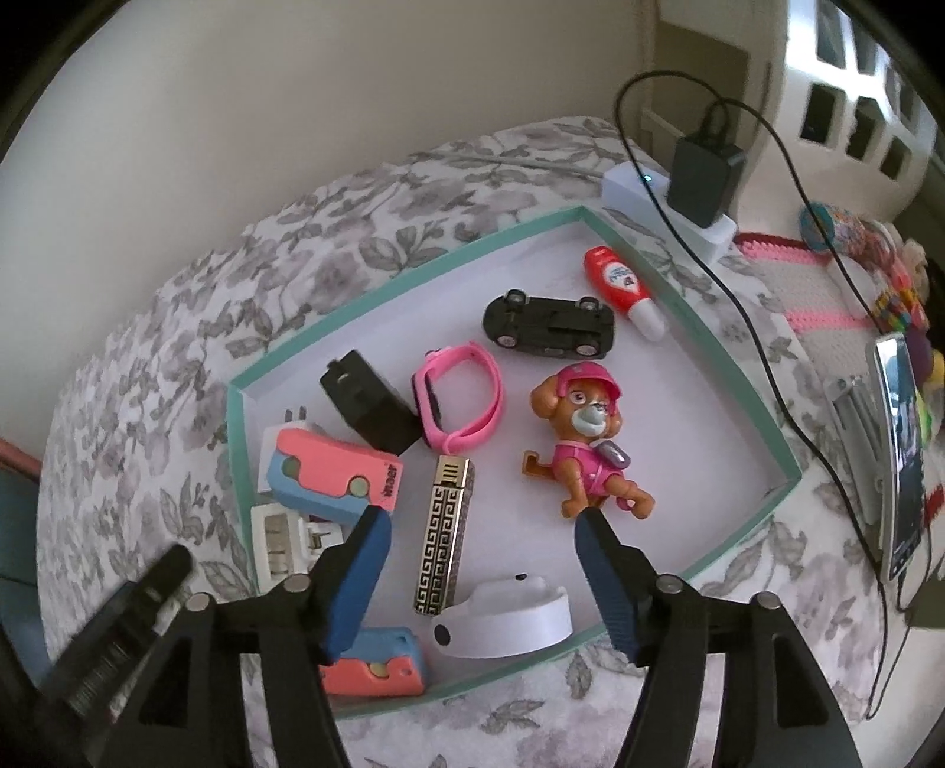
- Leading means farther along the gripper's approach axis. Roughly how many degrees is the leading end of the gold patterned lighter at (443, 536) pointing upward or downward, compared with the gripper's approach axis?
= 55 degrees up
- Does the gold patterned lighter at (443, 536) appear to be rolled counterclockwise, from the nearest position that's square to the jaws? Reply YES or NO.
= NO
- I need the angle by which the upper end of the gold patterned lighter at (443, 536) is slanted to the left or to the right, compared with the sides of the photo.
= 11 degrees right
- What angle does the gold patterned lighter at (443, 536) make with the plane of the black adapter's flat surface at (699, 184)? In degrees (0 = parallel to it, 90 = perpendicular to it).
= 54 degrees
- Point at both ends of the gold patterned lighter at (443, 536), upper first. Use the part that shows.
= (459, 456) and (428, 615)
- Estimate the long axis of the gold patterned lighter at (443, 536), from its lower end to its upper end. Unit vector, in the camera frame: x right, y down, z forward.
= [0.19, -0.89, 0.41]
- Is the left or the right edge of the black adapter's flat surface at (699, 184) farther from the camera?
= left
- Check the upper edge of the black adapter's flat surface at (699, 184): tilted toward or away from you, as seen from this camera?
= toward
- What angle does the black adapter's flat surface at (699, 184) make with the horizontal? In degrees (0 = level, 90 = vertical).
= 88 degrees
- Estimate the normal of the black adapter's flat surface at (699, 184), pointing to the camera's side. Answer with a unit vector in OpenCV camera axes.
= [-0.72, 0.68, -0.16]
